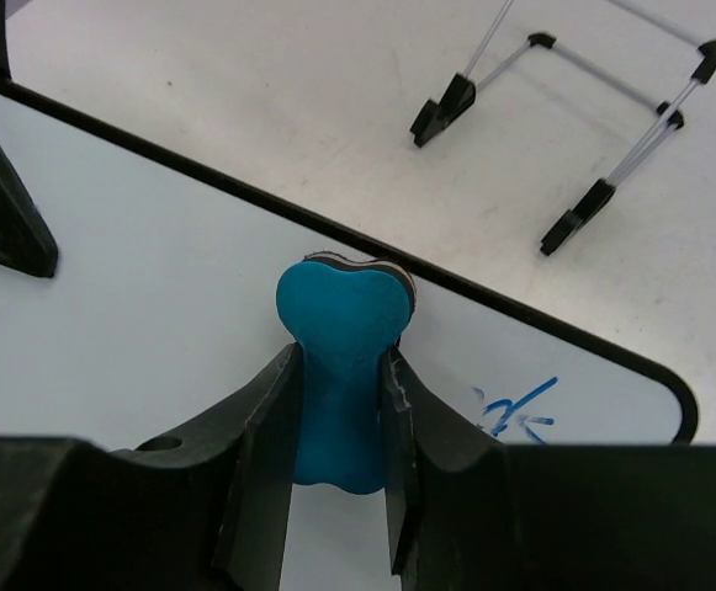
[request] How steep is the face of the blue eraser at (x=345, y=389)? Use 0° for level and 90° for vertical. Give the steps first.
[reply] Normal (right, down, forward): (-0.01, 0.21, -0.98)
Up: (-0.14, -0.36, -0.92)
Result: 34°
